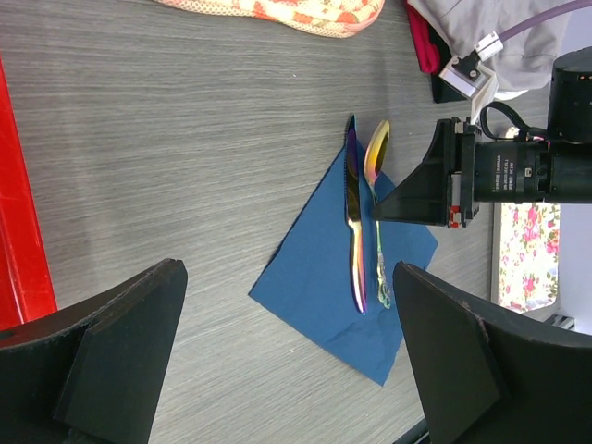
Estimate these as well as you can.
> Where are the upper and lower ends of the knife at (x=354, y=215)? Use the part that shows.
(x=348, y=116) and (x=359, y=314)
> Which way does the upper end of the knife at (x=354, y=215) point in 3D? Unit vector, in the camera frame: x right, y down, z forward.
(-0.07, -0.99, -0.08)
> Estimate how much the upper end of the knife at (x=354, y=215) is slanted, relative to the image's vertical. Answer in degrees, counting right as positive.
-3
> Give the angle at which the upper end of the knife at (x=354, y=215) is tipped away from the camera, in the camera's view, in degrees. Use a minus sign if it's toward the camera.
-4
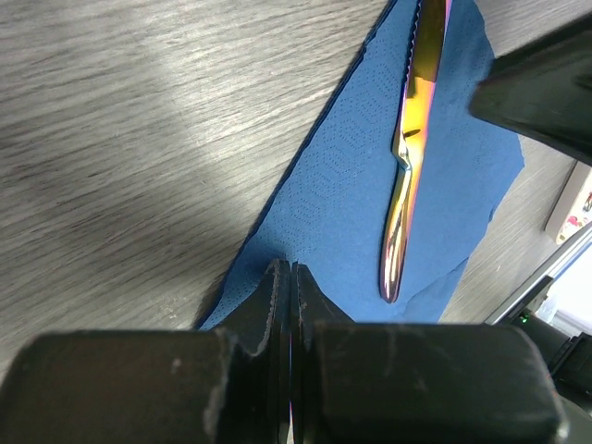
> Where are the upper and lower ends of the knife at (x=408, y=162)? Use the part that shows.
(x=431, y=0) and (x=387, y=301)
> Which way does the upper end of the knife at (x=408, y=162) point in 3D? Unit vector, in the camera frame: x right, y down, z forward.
(-0.04, -0.83, -0.56)
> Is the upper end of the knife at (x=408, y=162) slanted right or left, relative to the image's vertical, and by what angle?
Right by 8°
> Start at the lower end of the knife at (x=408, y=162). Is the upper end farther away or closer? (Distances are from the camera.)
Closer
